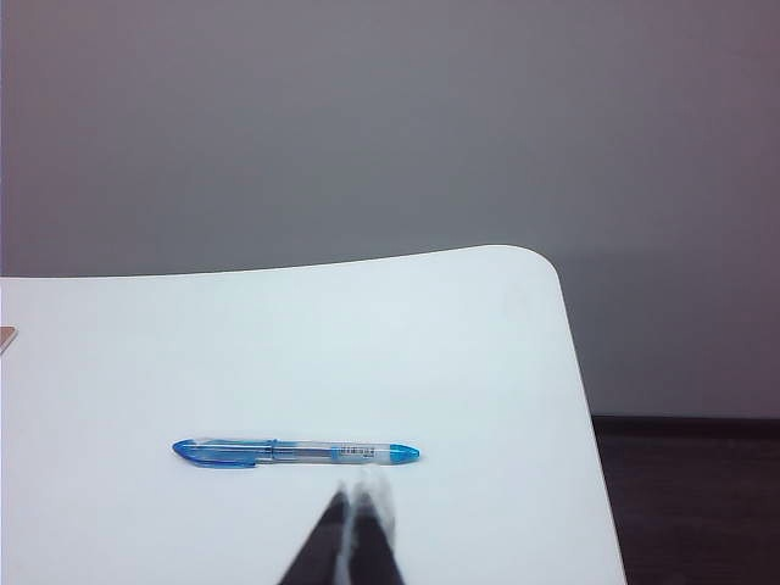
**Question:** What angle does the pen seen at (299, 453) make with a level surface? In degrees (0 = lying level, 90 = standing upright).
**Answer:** 1 degree

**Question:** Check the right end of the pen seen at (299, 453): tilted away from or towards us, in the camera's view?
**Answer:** towards

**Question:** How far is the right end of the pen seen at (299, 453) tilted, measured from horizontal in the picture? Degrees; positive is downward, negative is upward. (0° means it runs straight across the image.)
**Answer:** 0

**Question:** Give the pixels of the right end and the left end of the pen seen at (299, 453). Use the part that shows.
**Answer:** (419, 454) and (170, 453)

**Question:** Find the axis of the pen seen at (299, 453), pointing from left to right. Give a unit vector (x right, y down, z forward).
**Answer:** [0.99, -0.03, -0.13]

